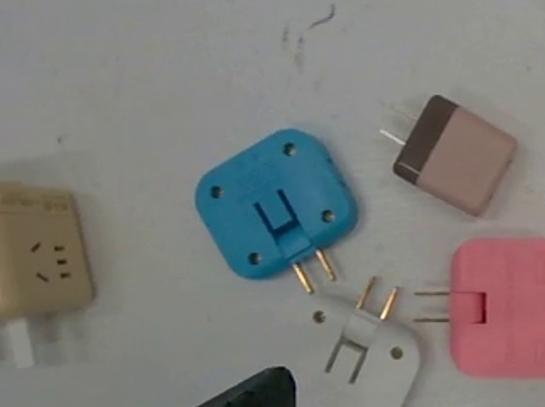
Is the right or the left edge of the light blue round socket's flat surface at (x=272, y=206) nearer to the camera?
The right edge.
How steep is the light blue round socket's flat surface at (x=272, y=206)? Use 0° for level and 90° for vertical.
1 degree.
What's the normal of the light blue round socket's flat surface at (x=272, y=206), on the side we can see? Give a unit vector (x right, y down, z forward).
[-0.36, -0.05, -0.93]
